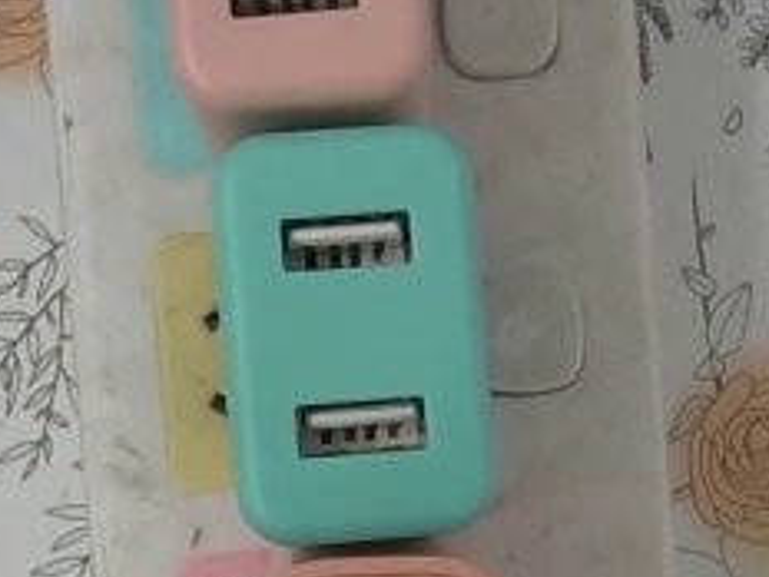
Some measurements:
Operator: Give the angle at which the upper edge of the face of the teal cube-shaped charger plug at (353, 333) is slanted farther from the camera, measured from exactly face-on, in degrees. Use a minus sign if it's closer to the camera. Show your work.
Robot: Normal (right, down, forward): x=0.01, y=-0.10, z=-1.00
Result: 4
